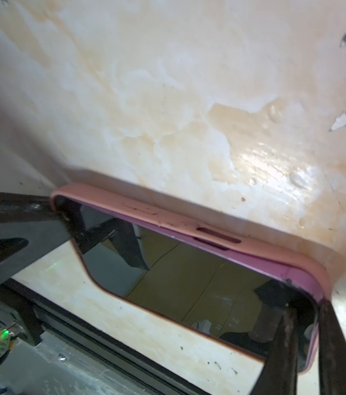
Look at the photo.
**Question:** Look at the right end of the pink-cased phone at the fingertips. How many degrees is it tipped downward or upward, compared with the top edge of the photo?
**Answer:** 20 degrees downward

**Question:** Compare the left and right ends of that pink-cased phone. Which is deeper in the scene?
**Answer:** the left end

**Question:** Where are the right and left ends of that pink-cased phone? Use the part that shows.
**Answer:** (334, 284) and (58, 184)

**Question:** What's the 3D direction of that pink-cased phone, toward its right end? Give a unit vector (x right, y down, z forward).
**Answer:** [0.73, 0.27, -0.63]

